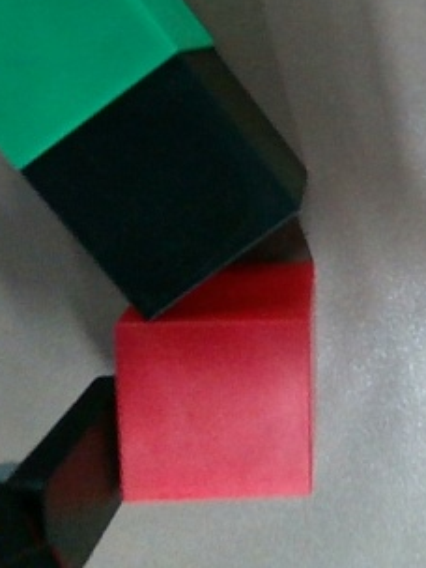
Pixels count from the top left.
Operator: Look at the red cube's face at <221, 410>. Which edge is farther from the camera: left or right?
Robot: left
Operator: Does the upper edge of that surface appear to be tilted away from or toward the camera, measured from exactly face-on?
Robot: toward
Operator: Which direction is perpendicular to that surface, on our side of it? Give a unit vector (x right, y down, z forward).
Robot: (-0.17, 0.31, -0.94)
